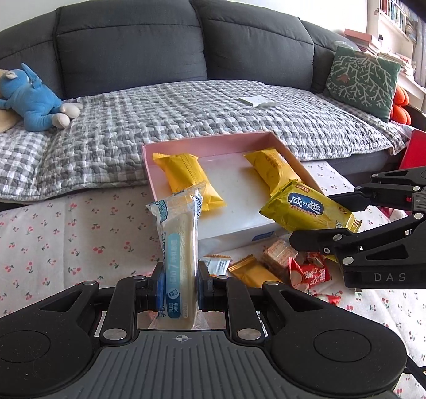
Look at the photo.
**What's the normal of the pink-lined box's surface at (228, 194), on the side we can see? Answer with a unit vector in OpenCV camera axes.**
(0.12, -0.67, -0.74)

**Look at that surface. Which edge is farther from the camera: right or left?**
Right.

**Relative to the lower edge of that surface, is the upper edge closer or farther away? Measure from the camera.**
Farther away.

